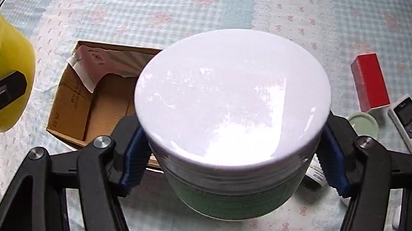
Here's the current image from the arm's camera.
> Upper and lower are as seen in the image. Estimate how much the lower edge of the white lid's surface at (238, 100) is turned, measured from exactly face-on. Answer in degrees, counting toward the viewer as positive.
33
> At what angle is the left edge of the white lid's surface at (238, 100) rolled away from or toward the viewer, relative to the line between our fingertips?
2 degrees away from the viewer.
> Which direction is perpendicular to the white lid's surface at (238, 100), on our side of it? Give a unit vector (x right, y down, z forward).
[-0.11, -0.50, -0.86]
